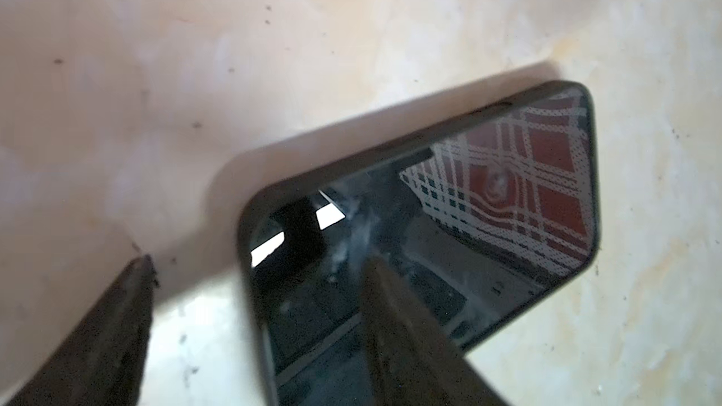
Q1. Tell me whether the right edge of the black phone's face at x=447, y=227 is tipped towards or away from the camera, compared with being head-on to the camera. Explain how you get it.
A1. Normal (right, down, forward): x=0.60, y=0.31, z=-0.74
Result: Away.

